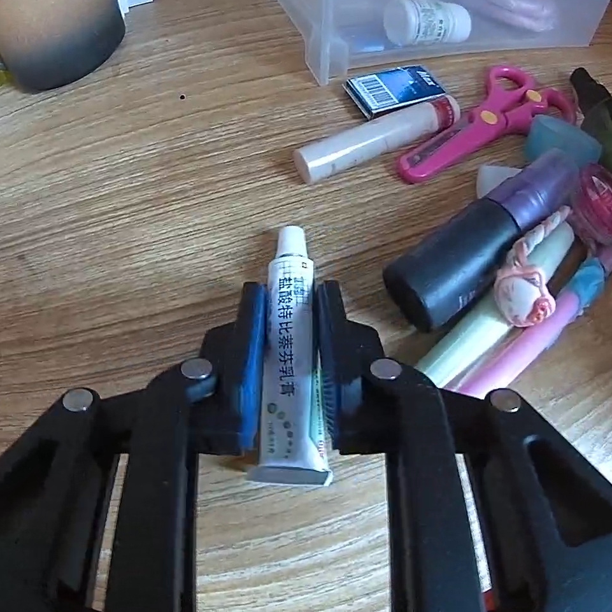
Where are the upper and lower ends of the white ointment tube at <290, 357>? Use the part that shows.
<291, 225> and <290, 486>
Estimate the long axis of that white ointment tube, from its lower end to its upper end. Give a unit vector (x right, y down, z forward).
[-0.02, -0.92, 0.39]
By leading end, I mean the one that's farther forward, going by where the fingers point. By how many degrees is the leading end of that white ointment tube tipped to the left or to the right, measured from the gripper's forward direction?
0 deg
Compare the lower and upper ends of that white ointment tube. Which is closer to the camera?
the lower end
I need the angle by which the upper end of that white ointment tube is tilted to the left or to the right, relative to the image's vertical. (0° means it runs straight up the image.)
0 deg
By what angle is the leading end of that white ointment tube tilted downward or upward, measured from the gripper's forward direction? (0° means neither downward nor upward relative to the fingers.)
36 deg upward
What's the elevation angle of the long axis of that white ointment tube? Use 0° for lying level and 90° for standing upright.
3 deg
